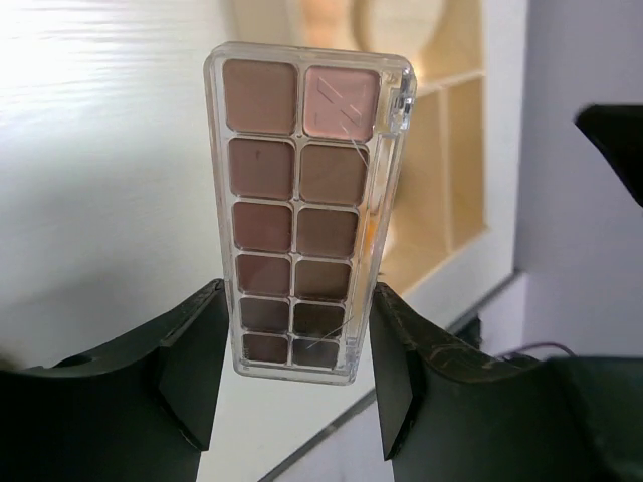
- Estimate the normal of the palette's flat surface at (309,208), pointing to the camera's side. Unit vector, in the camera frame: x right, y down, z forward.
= [-0.04, 0.54, -0.84]
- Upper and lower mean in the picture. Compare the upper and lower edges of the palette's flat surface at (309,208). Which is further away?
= Lower.
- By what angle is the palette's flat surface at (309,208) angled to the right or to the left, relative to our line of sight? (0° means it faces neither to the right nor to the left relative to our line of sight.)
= Left by 4°.
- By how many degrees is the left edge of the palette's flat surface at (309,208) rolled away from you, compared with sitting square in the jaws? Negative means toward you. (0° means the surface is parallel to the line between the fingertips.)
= 3
